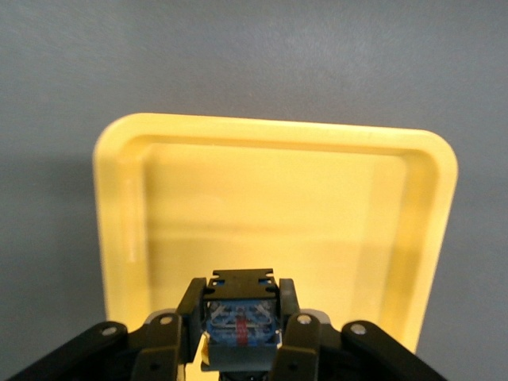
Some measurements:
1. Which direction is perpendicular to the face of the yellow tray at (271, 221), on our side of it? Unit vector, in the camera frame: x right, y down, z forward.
(0.06, 0.26, -0.96)
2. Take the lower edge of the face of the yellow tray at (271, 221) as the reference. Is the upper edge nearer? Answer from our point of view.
yes
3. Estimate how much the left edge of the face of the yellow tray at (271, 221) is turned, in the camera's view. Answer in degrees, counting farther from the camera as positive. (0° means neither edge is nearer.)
-7
